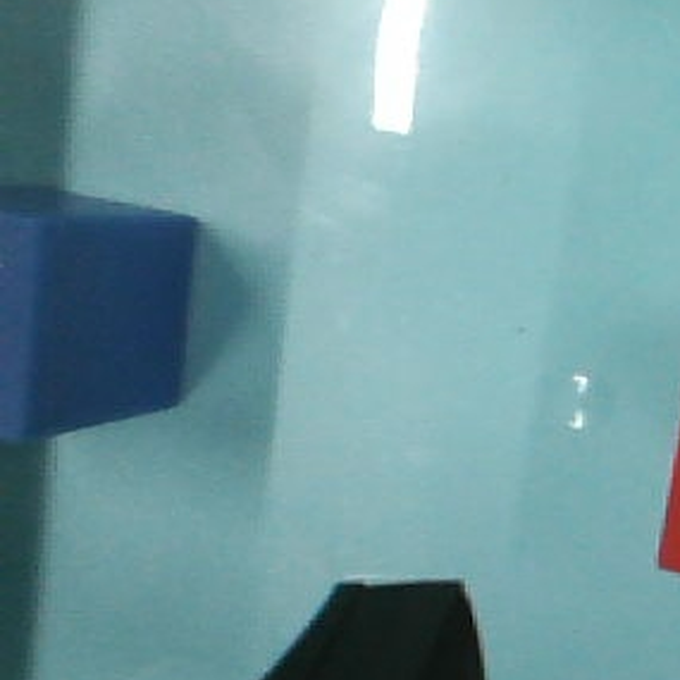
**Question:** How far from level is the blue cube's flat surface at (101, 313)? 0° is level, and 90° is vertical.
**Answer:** 90°

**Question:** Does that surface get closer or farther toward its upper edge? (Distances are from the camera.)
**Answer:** closer

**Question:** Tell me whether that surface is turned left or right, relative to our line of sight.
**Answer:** right

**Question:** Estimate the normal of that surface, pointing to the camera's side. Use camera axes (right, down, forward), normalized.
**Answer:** (0.86, 0.16, -0.49)

